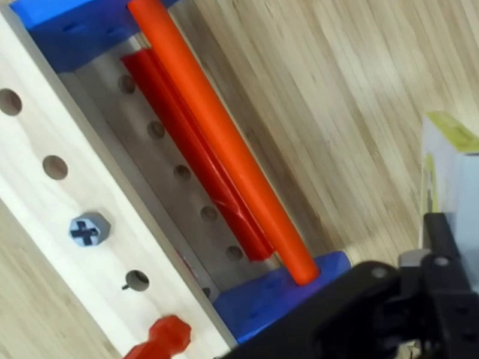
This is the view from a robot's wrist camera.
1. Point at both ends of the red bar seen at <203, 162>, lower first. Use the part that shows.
<264, 259> and <134, 52>
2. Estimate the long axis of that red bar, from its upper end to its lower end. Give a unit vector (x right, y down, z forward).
[0.50, 0.86, 0.09]
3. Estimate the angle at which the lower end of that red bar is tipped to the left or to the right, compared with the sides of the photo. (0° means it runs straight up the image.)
right by 32 degrees
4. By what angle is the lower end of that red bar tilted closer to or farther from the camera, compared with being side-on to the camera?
farther by 1 degree
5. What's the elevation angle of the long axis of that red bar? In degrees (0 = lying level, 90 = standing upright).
0 degrees
